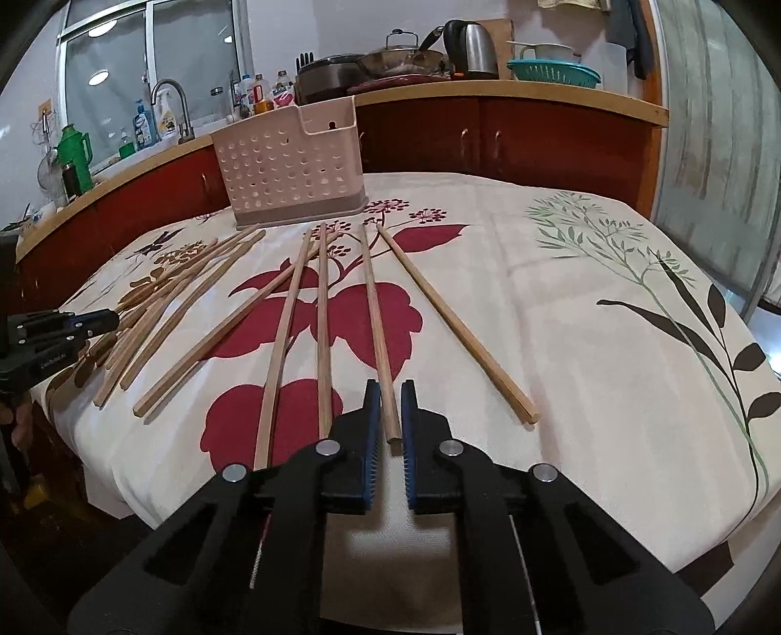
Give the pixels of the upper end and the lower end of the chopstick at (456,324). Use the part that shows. (375,227) and (533,424)
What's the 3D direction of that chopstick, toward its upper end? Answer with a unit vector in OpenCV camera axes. x=-0.32, y=-0.57, z=0.75
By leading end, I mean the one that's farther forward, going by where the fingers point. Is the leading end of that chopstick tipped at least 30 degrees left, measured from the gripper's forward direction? no
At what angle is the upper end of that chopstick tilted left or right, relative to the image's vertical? left by 39 degrees
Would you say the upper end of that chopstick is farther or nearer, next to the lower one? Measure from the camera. farther
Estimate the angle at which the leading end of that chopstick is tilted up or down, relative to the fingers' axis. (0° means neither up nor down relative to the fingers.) up by 22 degrees
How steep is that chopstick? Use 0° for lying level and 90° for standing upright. 0 degrees
